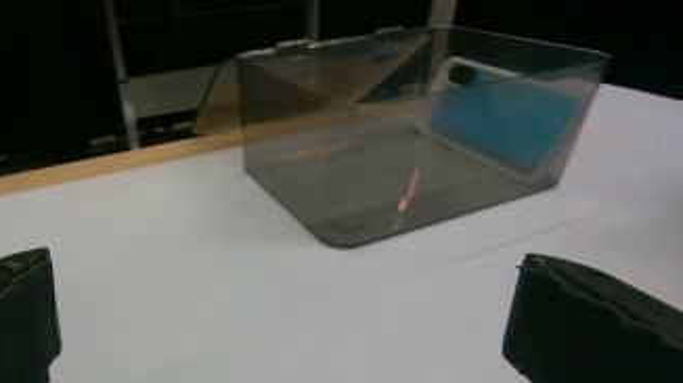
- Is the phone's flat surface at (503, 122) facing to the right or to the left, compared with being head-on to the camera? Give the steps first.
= Normal (right, down, forward): [0.55, 0.43, -0.72]
Result: right
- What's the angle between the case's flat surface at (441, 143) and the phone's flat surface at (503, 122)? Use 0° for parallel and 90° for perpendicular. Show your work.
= Normal (right, down, forward): [0.54, 0.43, -0.73]
Other normal: [0.55, 0.43, -0.72]
Result: 1 degree
